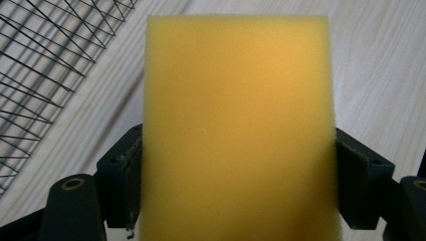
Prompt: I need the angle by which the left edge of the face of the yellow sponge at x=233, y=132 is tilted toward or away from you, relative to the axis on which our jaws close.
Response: 1° toward me.

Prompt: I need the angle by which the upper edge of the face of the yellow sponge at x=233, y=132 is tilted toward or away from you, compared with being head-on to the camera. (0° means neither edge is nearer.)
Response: 0°.

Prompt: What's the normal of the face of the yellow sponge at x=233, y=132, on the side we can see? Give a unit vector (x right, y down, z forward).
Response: x=0.01, y=-0.05, z=-1.00

